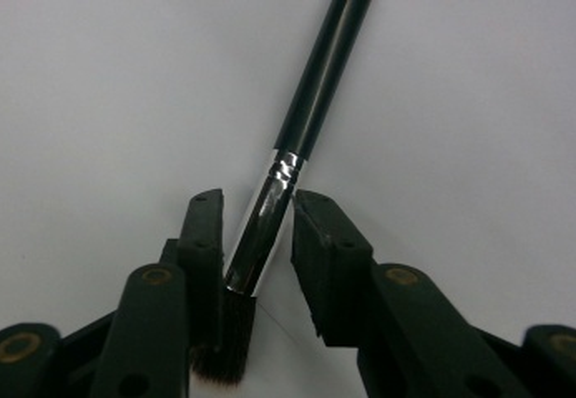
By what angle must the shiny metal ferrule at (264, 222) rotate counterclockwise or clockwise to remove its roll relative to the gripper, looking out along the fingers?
turn it 22° counterclockwise
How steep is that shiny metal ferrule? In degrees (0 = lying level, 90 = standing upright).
2°
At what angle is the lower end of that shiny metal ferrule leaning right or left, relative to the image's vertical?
21° left
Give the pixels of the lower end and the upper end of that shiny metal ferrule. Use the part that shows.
(236, 292) and (291, 152)
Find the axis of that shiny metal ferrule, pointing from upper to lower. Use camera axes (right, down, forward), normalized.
(-0.36, 0.93, -0.07)
